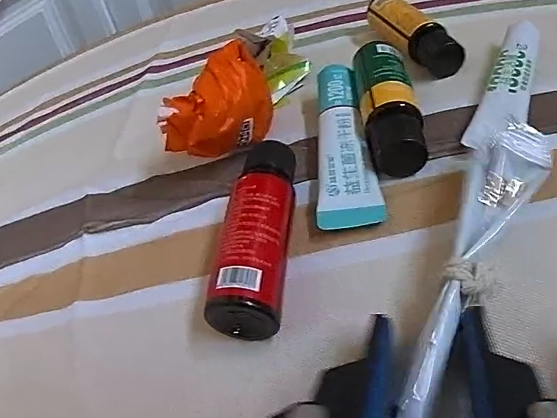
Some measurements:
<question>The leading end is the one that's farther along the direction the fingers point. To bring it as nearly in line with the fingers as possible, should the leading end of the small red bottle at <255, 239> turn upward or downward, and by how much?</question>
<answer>Turn it downward by 33 degrees.</answer>
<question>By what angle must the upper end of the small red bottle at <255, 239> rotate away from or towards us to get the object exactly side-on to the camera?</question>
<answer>Turn it towards us by 39 degrees.</answer>
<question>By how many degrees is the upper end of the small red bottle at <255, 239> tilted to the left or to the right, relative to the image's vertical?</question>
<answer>To the right by 11 degrees.</answer>
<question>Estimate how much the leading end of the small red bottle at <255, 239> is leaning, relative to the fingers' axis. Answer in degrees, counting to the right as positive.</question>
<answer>-5</answer>
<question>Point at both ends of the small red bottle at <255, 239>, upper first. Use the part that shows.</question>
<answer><277, 141> and <238, 338></answer>
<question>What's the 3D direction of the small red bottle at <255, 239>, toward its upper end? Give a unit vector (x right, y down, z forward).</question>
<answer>[0.14, -0.74, 0.66]</answer>
